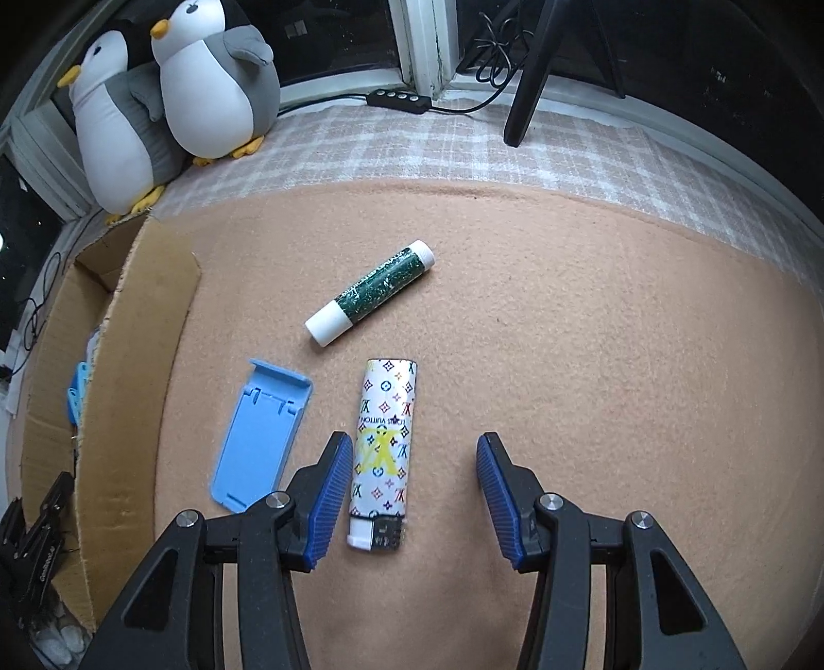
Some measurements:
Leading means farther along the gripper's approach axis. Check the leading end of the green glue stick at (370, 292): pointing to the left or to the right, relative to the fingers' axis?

to the right

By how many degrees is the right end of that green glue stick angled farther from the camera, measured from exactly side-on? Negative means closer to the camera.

8

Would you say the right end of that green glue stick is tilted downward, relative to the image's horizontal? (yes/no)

no

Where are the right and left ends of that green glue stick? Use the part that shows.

(430, 249) and (313, 337)

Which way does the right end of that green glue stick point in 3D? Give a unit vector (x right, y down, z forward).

x=0.77, y=-0.62, z=0.15

